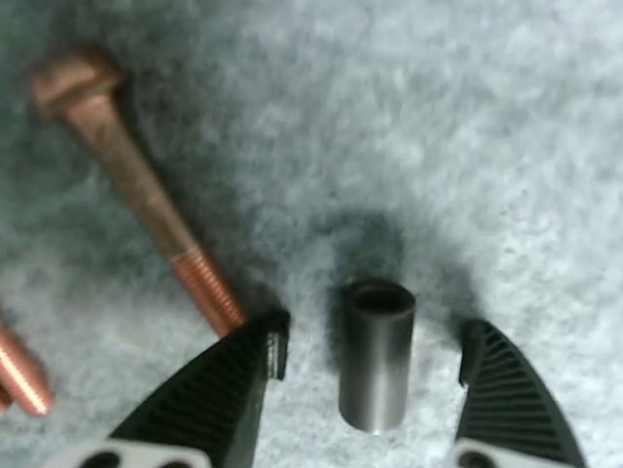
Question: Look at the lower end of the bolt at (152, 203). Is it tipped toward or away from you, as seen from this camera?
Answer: Away from me

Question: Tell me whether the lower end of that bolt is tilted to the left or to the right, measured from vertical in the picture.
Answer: To the right

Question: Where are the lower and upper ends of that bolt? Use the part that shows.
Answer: (233, 328) and (57, 54)

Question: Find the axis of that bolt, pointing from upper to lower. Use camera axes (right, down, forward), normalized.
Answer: [0.41, 0.83, 0.37]

